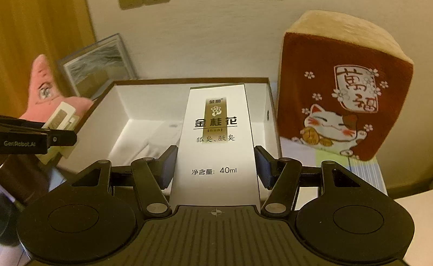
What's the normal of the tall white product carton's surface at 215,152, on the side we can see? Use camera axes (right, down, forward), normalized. [-0.12, -0.69, -0.71]
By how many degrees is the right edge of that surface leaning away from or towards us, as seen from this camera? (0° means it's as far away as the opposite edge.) towards by 9°
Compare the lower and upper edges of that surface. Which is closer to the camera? lower
